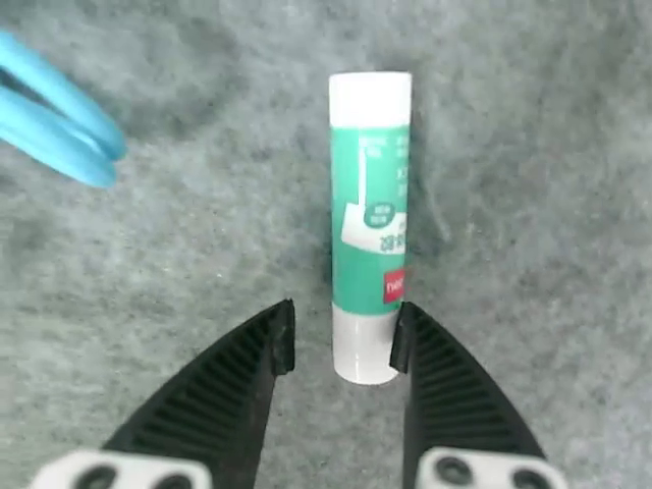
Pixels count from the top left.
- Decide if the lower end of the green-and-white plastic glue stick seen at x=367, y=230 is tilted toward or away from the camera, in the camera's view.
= away
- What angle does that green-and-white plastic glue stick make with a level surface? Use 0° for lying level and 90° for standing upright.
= 4°
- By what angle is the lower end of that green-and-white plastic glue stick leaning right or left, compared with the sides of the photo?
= 2° left
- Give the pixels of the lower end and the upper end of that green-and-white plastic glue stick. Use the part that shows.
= x=363, y=384 and x=371, y=72
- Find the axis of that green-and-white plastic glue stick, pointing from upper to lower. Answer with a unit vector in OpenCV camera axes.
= [0.01, 0.94, 0.35]
